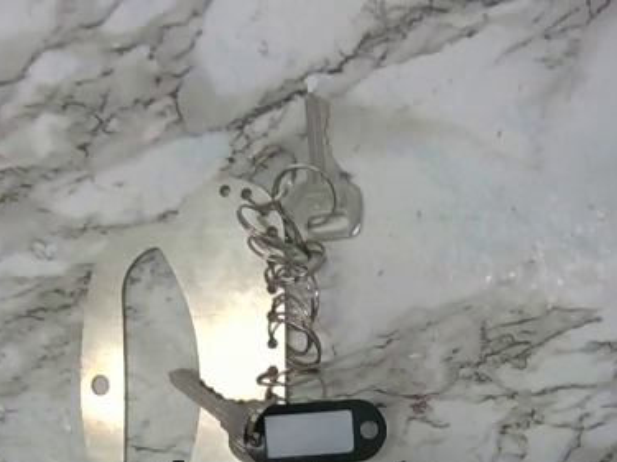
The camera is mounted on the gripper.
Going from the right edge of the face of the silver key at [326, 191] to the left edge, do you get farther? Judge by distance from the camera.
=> yes
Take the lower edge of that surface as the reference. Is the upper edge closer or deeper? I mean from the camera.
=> deeper
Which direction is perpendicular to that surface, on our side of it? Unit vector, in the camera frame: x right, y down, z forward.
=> [-0.20, -0.23, -0.95]
